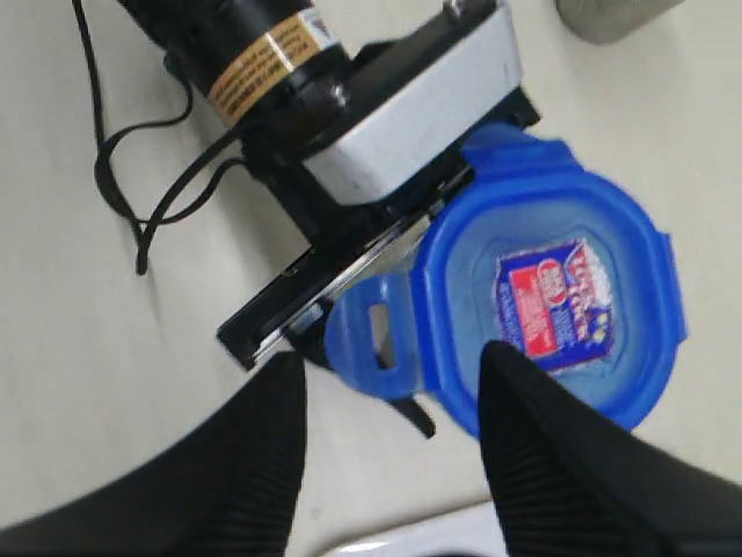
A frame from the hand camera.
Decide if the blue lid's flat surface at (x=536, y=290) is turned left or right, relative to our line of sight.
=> Right.
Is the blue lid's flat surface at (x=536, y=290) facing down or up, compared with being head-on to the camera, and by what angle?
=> 4° up.
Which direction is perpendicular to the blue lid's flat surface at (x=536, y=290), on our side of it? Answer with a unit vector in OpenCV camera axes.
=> (0.19, -0.07, -0.98)
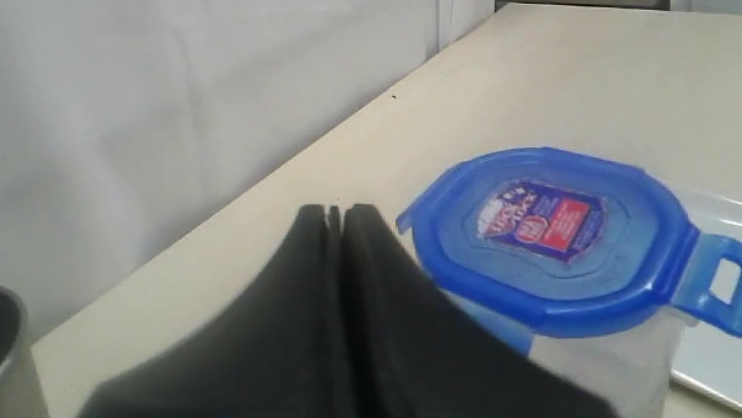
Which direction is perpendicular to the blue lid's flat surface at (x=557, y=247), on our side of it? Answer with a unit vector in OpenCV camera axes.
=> (-0.14, -0.79, -0.59)
